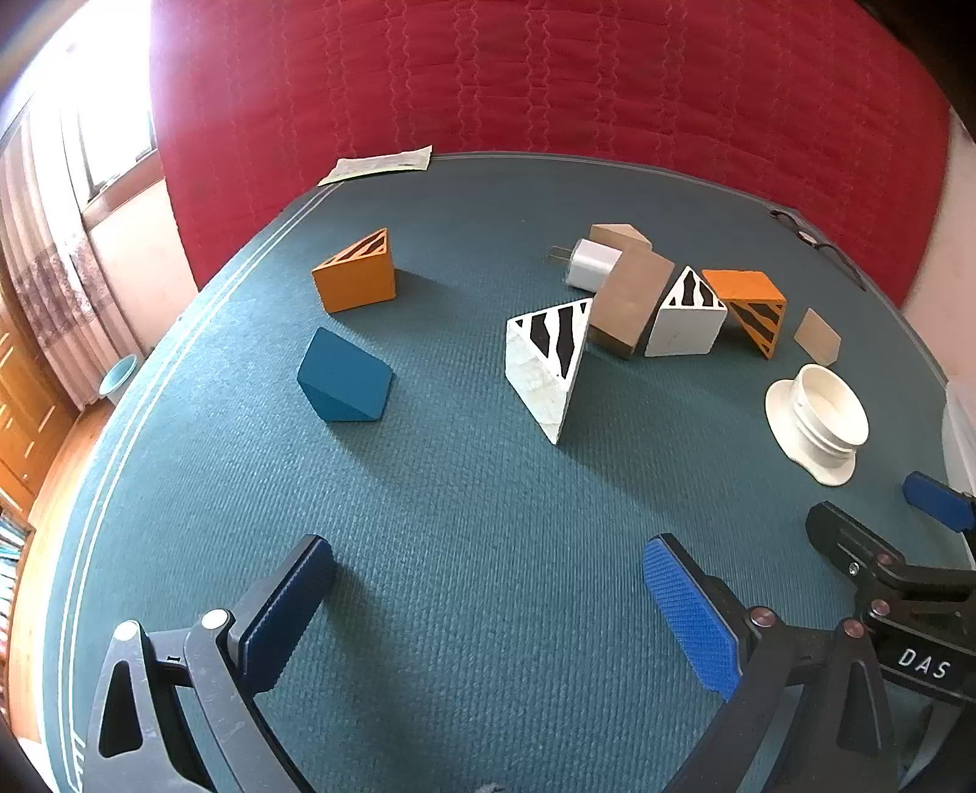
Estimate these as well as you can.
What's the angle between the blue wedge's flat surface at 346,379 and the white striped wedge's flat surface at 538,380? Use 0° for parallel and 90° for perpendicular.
56 degrees.
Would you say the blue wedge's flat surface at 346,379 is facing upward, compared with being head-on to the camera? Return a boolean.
True
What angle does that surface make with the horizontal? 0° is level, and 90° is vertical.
46 degrees.
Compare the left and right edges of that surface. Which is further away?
Right.
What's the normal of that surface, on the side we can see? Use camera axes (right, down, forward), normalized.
x=0.70, y=-0.40, z=-0.59
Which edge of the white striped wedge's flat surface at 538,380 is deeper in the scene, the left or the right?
Left.
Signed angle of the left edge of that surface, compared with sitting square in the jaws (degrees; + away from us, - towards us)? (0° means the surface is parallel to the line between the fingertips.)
63
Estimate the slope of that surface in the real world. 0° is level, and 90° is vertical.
87 degrees.
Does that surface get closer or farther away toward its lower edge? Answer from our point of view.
Farther away.
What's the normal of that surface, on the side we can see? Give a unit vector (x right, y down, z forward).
x=-0.89, y=0.32, z=-0.33
